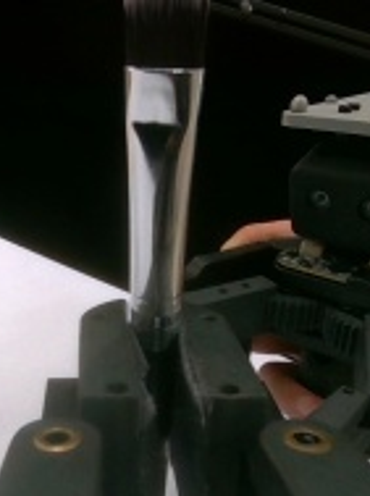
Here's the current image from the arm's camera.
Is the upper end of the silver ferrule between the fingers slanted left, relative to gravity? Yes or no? yes
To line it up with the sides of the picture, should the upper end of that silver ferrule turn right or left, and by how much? turn it left by 1°
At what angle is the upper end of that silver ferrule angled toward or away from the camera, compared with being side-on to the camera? toward by 25°
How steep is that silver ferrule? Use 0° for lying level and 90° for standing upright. 68°
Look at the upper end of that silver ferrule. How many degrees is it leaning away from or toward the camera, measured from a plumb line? toward by 13°
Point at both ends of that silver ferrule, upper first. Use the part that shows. column 162, row 69 and column 157, row 347
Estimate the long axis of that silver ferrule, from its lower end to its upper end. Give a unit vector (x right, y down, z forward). x=0.03, y=-0.89, z=-0.45
